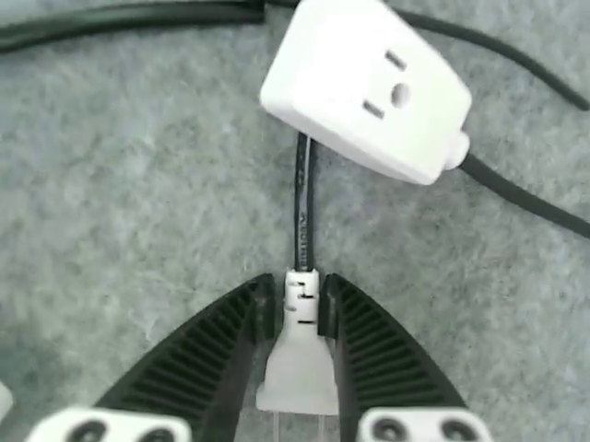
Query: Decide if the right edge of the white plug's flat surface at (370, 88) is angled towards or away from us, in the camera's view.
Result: away from us
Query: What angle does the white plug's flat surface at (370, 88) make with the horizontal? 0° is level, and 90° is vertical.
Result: 11 degrees
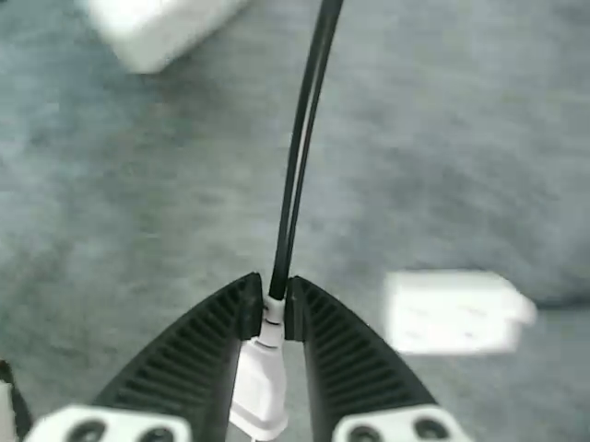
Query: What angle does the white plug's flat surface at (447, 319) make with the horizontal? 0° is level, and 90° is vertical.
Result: 1 degree
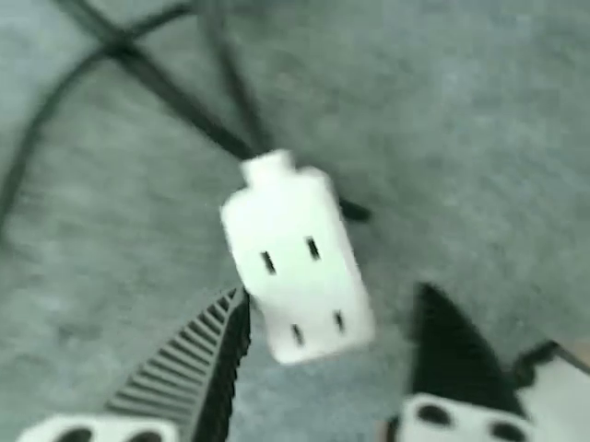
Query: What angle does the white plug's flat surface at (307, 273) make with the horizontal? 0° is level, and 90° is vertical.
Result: 9 degrees
